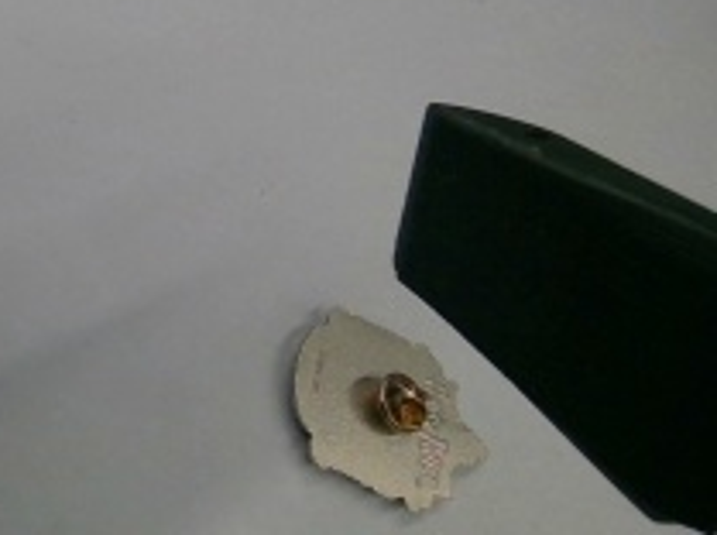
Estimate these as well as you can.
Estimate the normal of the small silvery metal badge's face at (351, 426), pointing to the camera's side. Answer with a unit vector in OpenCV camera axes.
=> [0.56, -0.36, -0.75]
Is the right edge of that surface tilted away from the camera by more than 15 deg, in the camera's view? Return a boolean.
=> True
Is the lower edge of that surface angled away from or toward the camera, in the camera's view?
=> Toward.
